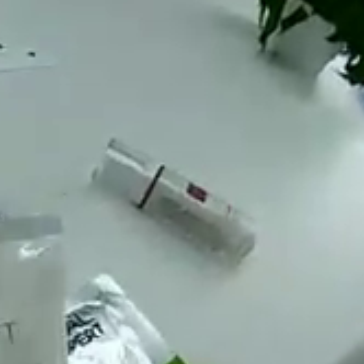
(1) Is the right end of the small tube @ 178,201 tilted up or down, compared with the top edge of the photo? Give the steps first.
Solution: Ends: right 253,245; left 101,160
Result: Down.
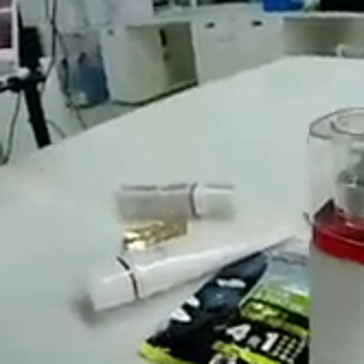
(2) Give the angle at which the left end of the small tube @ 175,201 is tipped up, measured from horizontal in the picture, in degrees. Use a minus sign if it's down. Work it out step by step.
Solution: Ends: left 117,204; right 233,199
Result: -2
